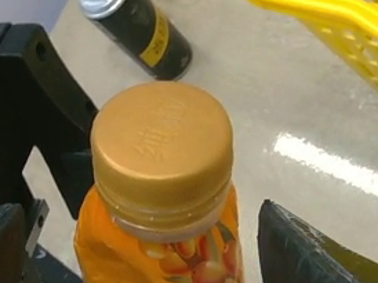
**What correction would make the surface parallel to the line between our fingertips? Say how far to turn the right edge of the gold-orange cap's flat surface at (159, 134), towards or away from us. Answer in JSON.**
{"turn": "away", "degrees": 3}

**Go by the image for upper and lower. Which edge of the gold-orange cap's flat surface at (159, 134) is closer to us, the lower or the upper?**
lower

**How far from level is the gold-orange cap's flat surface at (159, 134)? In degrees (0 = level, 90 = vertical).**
36°

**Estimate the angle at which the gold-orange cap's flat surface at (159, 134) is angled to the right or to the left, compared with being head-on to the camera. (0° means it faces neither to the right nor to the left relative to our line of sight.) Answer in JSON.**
{"direction": "left", "degrees": 3}

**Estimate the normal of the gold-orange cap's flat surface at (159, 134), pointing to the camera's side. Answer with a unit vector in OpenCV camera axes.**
[0.01, -0.67, -0.74]

